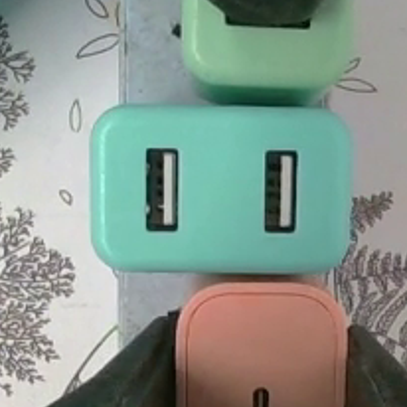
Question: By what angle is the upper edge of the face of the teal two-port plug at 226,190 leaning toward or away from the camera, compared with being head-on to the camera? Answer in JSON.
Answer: {"direction": "toward", "degrees": 3}

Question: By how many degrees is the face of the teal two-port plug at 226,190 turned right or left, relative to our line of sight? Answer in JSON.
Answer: {"direction": "none", "degrees": 0}

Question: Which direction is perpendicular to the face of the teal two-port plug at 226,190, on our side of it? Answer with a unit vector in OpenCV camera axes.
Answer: x=-0.02, y=0.07, z=-1.00

